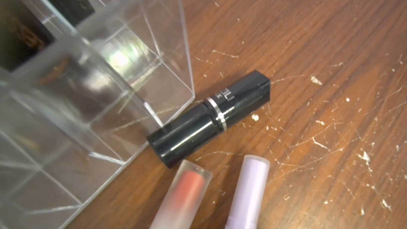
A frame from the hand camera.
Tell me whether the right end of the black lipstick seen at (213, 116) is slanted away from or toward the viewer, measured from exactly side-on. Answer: away from the viewer
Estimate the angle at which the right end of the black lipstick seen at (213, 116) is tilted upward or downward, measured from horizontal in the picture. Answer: 35 degrees upward
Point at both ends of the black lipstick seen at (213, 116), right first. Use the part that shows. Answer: (269, 78) and (157, 155)
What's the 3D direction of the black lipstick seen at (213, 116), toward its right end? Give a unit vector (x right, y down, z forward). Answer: [0.83, -0.54, 0.18]
